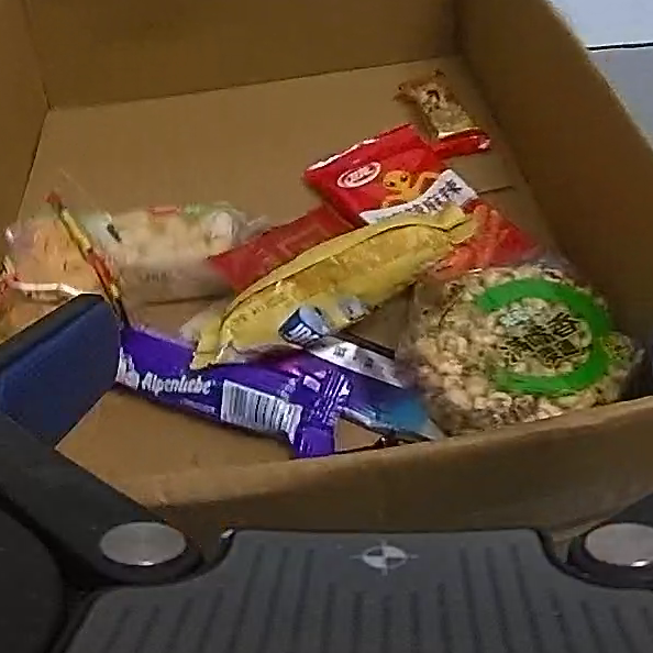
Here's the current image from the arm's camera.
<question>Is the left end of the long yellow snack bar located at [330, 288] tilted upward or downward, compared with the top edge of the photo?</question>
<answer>downward</answer>
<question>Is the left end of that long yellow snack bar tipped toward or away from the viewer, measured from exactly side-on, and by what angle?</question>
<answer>6 degrees away from the viewer</answer>
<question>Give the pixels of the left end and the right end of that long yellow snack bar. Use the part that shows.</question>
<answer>[187, 358] and [471, 214]</answer>
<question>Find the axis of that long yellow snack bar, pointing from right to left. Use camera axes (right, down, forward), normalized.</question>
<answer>x=-0.88, y=0.45, z=0.12</answer>
